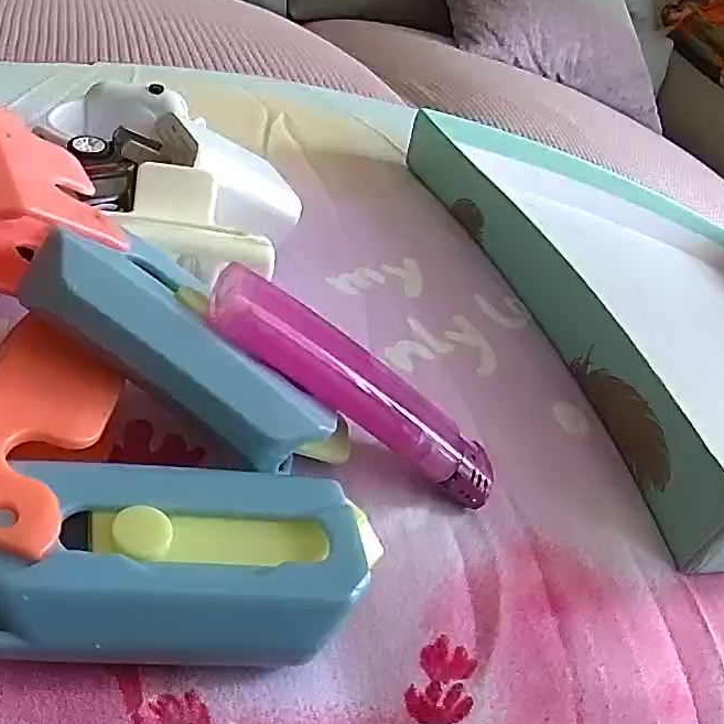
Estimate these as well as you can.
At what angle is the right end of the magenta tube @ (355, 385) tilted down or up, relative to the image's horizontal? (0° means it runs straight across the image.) Down by 36°
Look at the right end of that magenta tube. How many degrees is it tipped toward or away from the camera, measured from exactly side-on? Away by 27°
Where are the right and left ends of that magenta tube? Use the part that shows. (491, 494) and (211, 288)
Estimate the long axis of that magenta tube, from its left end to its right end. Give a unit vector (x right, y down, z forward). x=0.74, y=0.53, z=0.41
